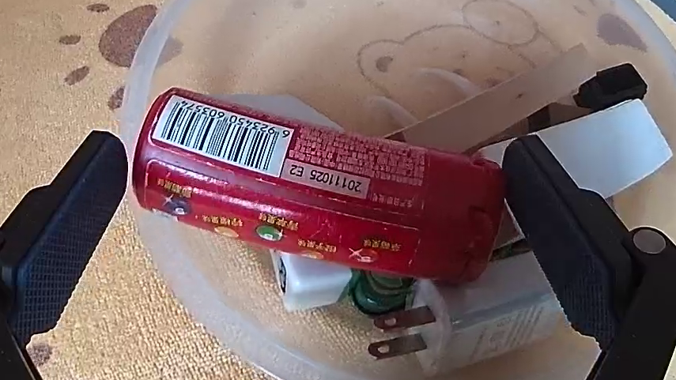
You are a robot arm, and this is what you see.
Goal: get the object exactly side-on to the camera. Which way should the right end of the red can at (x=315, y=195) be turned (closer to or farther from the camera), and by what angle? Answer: Turn it 1° closer to the camera.
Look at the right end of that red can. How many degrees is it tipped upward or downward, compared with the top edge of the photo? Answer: 14° down.
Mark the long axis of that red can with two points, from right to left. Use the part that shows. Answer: (x=498, y=229) and (x=136, y=142)
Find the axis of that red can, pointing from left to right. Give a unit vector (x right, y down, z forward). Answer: x=0.97, y=0.23, z=0.06
